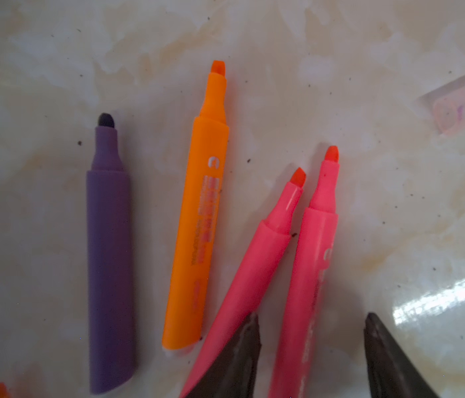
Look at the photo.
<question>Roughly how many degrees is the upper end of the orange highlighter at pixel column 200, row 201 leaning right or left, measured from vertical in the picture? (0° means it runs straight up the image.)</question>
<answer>Right by 8 degrees.</answer>
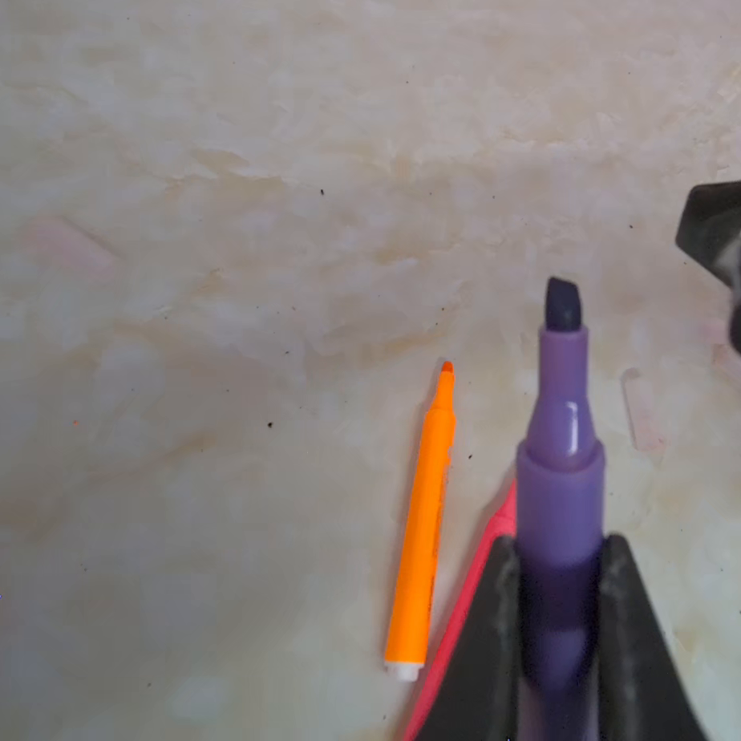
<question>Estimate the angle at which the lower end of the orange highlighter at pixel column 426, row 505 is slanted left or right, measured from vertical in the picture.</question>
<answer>Left by 8 degrees.</answer>
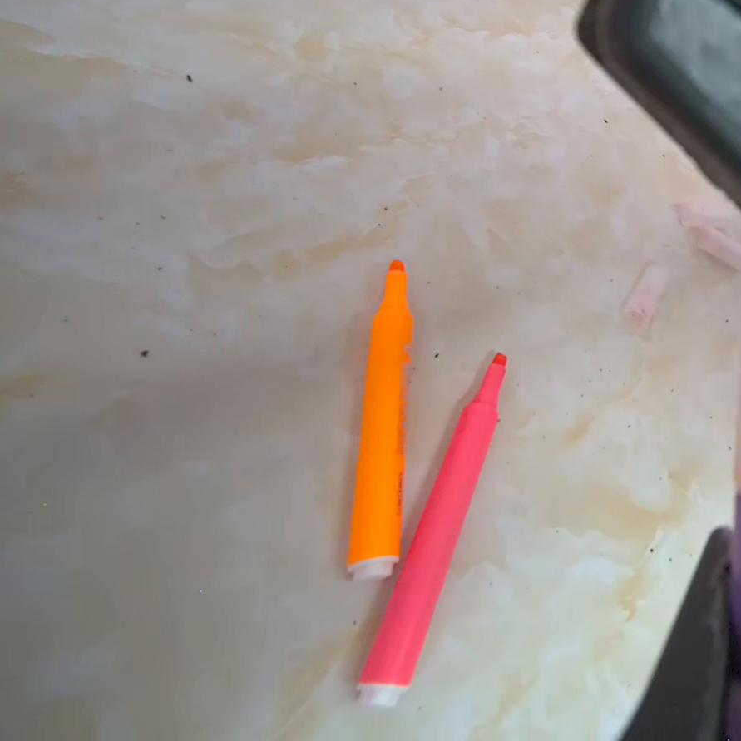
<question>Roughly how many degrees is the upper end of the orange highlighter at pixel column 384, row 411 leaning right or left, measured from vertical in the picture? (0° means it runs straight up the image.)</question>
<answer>Right by 4 degrees.</answer>
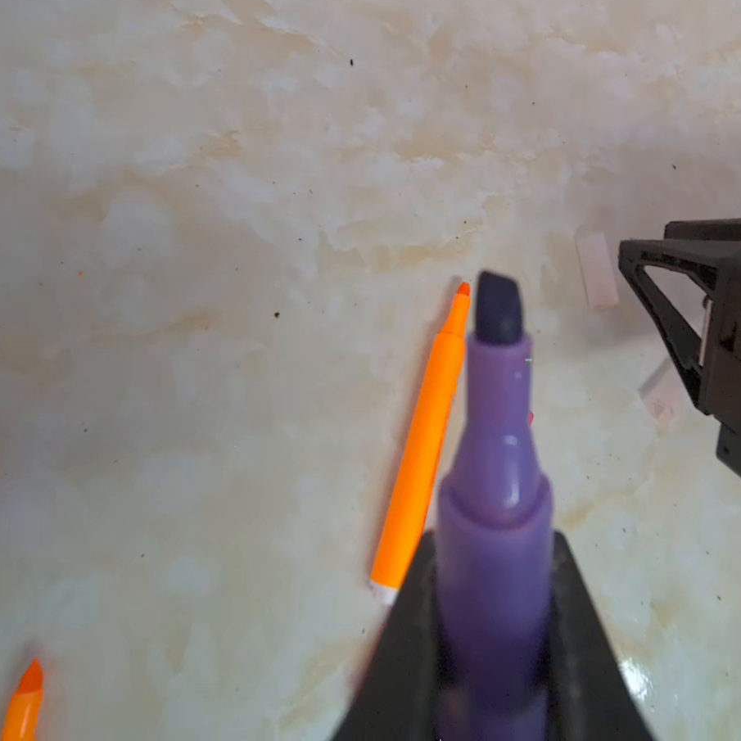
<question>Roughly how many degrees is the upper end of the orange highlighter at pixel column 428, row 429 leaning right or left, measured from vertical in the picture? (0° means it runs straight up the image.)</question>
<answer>Right by 15 degrees.</answer>
